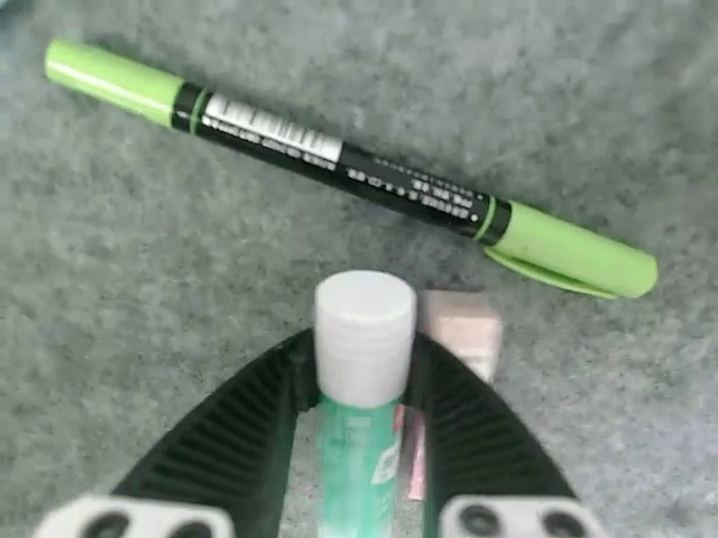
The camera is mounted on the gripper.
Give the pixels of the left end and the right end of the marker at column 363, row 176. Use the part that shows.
column 46, row 53 and column 652, row 288
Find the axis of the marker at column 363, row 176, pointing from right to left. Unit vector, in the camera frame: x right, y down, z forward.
x=-0.93, y=-0.33, z=-0.14
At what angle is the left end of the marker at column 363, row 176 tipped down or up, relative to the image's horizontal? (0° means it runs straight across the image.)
21° up
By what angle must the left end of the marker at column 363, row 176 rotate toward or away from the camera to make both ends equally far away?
turn it 7° away from the camera
